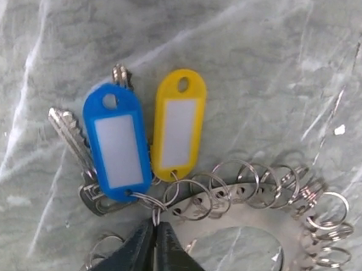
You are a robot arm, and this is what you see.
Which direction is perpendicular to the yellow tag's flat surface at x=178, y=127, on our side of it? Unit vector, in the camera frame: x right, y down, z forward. [0.34, 0.37, -0.86]
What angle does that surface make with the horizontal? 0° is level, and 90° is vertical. 2°
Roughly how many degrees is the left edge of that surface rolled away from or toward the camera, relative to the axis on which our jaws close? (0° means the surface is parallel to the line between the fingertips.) 19° toward
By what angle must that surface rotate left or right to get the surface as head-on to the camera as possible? Turn it 21° left
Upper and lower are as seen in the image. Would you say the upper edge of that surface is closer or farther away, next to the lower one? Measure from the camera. Closer
